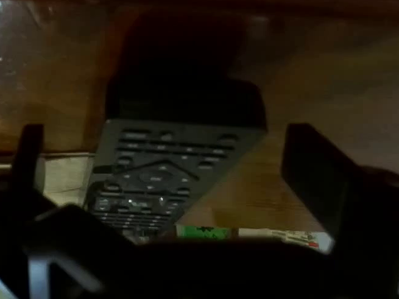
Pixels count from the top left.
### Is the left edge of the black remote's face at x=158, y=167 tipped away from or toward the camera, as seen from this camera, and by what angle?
Toward by 1 degree.

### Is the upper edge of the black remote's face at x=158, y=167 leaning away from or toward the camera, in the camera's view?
Toward.

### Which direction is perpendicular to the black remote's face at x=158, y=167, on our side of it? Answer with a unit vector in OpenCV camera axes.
x=0.05, y=0.90, z=-0.43

